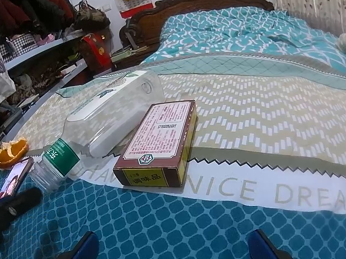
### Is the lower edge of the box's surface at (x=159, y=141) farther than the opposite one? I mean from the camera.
no

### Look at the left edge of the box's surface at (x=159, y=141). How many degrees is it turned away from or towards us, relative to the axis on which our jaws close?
12 degrees away

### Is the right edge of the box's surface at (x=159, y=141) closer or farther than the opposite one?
closer

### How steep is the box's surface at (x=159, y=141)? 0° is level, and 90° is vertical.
2 degrees

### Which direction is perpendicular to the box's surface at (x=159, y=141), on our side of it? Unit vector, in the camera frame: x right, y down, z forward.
(-0.21, -0.82, -0.53)

